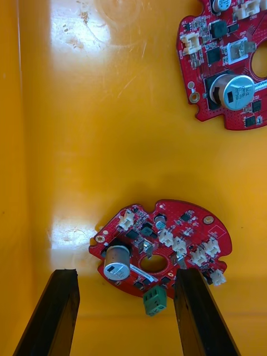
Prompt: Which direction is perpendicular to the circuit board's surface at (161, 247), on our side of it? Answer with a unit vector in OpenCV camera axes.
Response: [0.00, 0.46, -0.89]

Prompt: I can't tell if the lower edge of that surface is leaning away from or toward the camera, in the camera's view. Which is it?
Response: Away from the camera.

